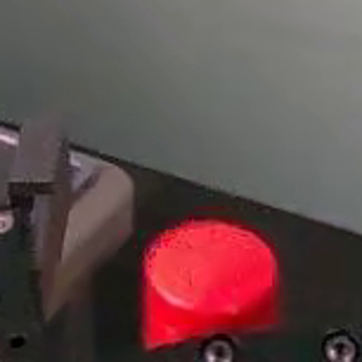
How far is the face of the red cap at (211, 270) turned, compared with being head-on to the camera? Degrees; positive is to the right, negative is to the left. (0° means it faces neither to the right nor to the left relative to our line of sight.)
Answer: 0
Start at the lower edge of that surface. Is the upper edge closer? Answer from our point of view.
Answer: No.
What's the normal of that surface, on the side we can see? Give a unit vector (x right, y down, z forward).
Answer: x=-0.02, y=-0.75, z=-0.66
